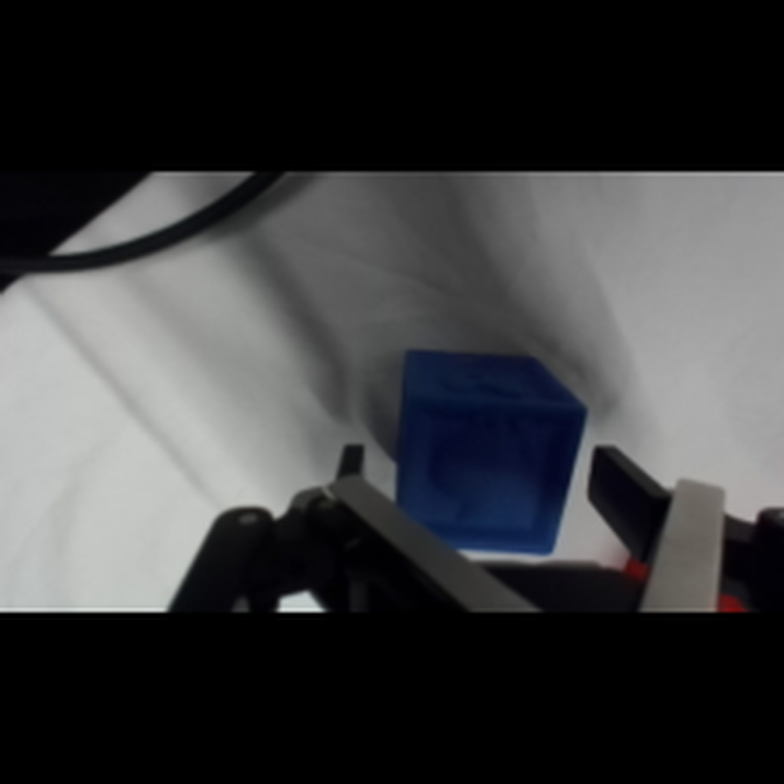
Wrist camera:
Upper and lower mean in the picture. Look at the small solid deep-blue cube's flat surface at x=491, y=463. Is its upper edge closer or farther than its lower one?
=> Closer
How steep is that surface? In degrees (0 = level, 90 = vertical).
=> 2°
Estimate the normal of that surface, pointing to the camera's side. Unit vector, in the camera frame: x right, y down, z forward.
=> [-0.05, 0.29, -0.96]
